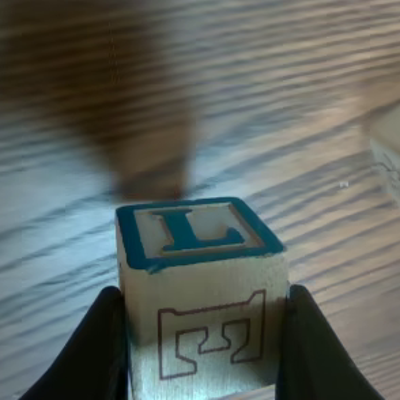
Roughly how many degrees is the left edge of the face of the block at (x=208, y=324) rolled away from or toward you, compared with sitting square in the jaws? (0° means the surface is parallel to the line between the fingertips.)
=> Toward by 13 degrees.
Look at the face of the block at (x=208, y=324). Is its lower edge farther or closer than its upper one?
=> Farther.
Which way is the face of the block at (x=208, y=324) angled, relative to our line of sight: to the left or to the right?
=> Right.
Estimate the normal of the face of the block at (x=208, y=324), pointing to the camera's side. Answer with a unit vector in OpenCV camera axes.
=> x=0.22, y=0.36, z=-0.91
